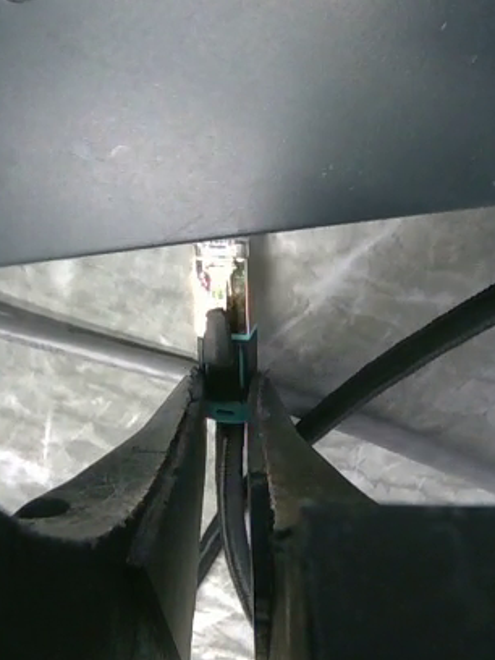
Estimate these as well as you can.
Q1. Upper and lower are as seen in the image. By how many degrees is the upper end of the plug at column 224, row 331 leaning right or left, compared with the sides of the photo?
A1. 6 degrees left

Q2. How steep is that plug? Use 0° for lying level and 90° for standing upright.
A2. 17 degrees

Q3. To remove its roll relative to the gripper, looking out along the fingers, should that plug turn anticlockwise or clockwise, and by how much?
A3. turn it 7 degrees clockwise

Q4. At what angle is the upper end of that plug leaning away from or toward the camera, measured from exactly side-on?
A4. 12 degrees toward the camera

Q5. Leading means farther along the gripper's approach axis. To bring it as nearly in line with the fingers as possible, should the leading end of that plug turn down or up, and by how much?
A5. turn it 50 degrees down

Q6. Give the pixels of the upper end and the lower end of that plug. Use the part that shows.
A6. column 215, row 240 and column 233, row 423

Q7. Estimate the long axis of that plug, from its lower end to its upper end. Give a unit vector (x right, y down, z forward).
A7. (-0.09, -0.98, -0.20)

